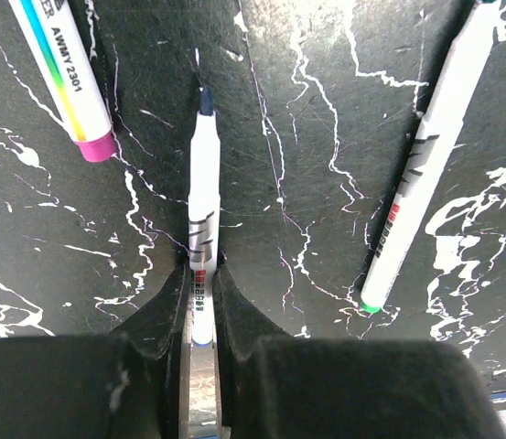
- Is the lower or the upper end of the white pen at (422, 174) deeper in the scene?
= the lower end
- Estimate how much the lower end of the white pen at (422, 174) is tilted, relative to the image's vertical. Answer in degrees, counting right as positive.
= -22
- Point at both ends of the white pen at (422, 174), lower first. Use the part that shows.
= (367, 311) and (492, 0)
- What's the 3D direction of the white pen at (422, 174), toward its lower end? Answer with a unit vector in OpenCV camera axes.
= x=0.02, y=0.71, z=0.71
